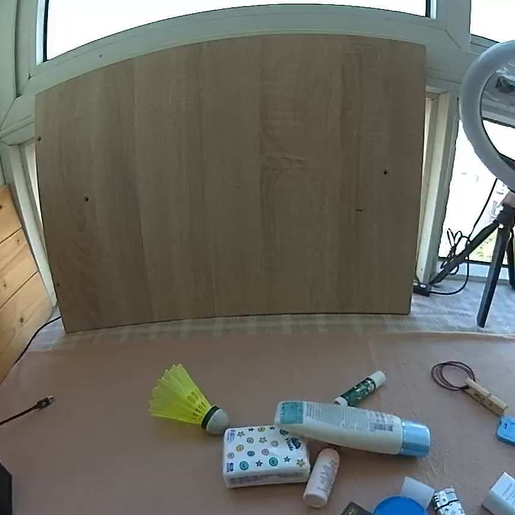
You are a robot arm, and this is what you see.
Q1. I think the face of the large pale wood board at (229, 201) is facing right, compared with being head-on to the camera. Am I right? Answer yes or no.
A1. no

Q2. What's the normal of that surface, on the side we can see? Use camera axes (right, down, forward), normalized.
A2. x=-0.10, y=0.21, z=-0.97

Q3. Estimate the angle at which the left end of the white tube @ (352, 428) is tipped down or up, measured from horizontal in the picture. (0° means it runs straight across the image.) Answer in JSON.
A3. {"direction": "up", "degrees": 11}

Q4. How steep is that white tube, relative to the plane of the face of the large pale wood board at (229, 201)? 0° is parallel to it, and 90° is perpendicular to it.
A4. 7°

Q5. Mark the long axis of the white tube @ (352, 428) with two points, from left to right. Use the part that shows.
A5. (275, 413) and (430, 443)

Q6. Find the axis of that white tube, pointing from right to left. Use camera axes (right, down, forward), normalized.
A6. x=-0.97, y=-0.17, z=0.18

